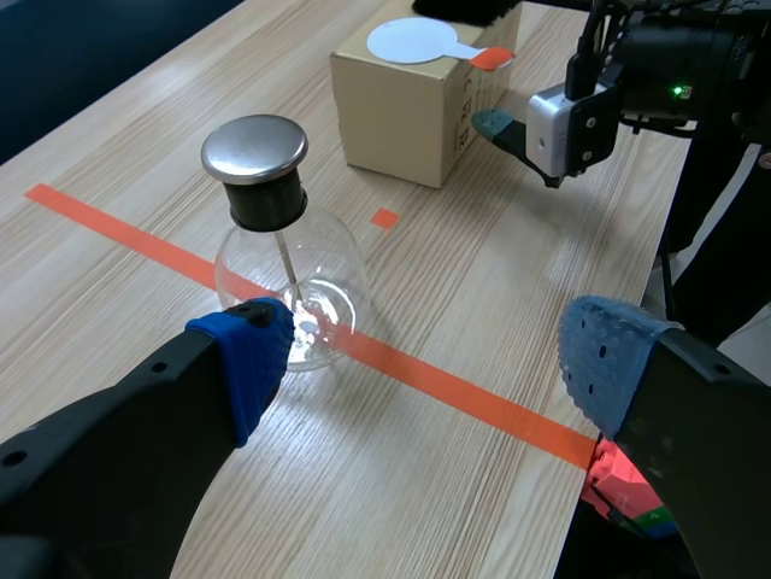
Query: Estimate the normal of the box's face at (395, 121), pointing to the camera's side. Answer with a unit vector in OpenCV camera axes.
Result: x=-0.45, y=0.72, z=-0.52
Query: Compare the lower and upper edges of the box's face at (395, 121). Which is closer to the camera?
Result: Upper.
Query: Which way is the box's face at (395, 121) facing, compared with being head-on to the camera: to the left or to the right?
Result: Left.
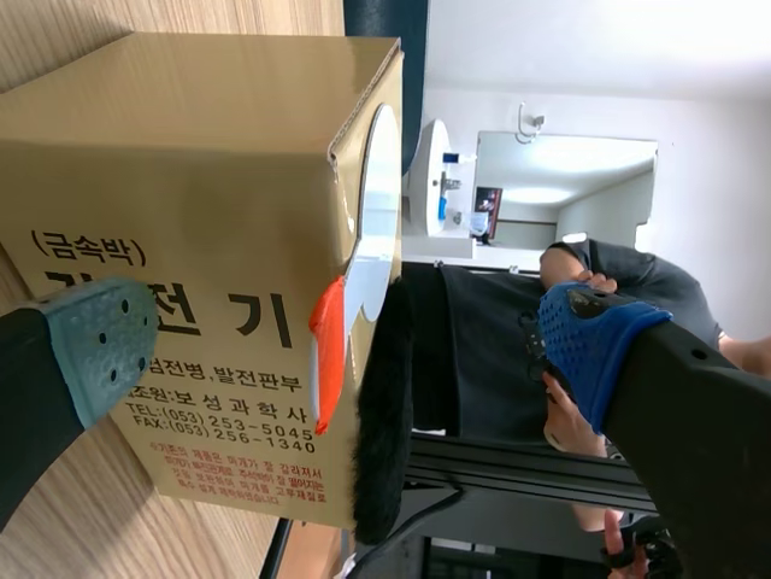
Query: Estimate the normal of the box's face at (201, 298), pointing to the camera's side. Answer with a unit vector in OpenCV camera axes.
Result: x=-0.18, y=0.62, z=-0.76
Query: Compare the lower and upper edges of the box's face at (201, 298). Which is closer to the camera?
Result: Upper.
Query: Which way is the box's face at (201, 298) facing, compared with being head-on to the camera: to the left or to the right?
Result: Left.
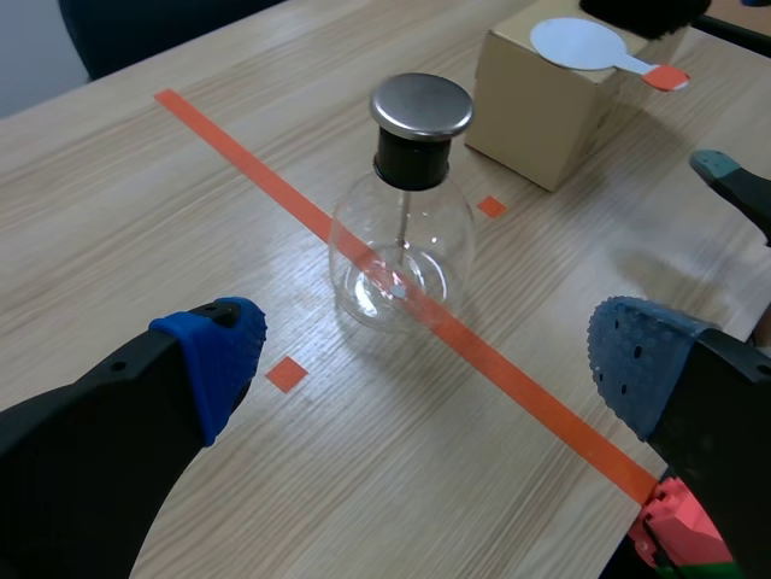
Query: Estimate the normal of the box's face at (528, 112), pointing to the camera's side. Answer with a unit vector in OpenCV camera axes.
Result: x=-0.66, y=0.60, z=-0.45
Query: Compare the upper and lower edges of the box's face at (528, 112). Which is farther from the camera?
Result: Lower.
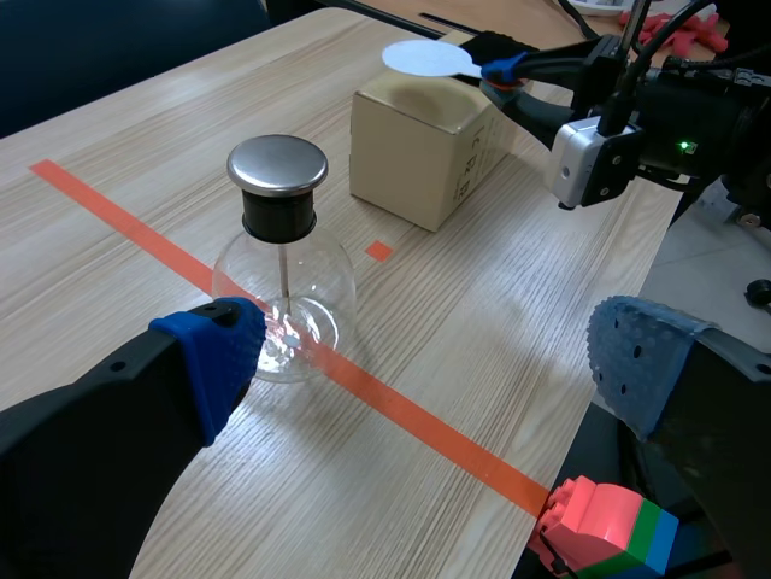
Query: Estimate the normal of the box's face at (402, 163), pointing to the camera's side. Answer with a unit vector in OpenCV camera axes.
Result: x=-0.52, y=0.61, z=-0.60
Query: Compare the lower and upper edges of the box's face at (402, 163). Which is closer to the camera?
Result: Upper.
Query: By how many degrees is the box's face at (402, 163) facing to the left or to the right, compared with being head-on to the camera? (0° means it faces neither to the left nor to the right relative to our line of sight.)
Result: 34° left.
